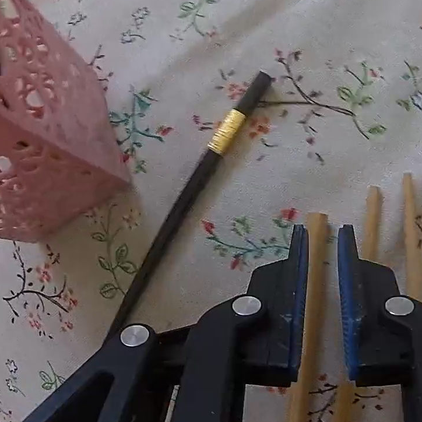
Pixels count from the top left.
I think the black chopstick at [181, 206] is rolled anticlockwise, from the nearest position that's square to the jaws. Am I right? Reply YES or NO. NO
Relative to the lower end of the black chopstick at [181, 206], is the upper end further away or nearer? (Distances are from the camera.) Nearer.
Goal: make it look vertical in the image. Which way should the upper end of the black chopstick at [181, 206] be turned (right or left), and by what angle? Turn it left by 30 deg.
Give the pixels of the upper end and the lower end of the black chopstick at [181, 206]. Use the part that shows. [266, 74] and [109, 343]
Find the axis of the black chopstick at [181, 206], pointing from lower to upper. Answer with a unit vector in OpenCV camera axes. [0.52, -0.85, -0.10]
